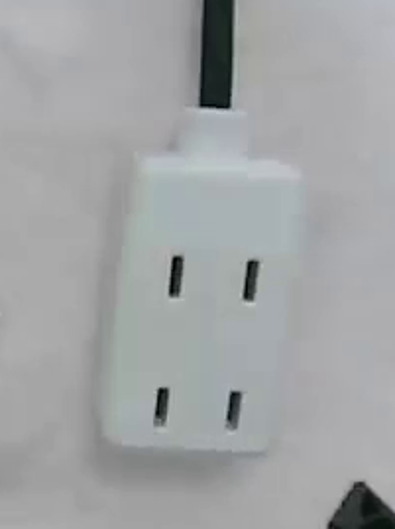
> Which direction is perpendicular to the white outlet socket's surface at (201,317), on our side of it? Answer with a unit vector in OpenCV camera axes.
(0.15, 0.19, -0.97)
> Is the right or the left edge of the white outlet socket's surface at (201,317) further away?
right
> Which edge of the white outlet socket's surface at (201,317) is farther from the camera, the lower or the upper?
lower
